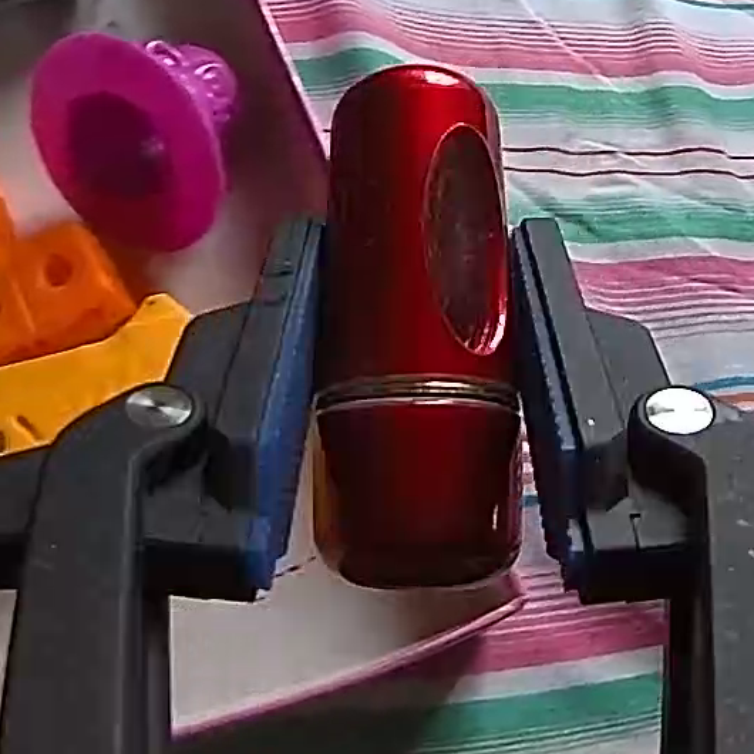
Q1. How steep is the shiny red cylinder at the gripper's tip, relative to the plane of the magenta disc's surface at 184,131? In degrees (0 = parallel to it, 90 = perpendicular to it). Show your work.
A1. Ends: lower 410,588; upper 420,66
Axis, upper to lower (right, down, forward): x=-0.03, y=0.99, z=-0.12
Other normal: x=-0.35, y=0.62, z=-0.70
Result: 46 deg

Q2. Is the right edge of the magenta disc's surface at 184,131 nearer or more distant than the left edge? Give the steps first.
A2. Normal (right, down, forward): x=-0.35, y=0.62, z=-0.70
Result: Nearer

